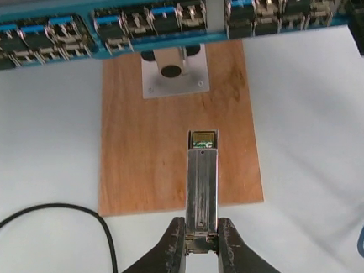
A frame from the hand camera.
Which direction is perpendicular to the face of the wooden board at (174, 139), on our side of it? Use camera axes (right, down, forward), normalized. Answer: x=-0.12, y=-0.41, z=-0.90
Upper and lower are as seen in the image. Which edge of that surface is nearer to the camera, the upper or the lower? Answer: The lower edge.
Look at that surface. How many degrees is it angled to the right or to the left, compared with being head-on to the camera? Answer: To the left by 9 degrees.
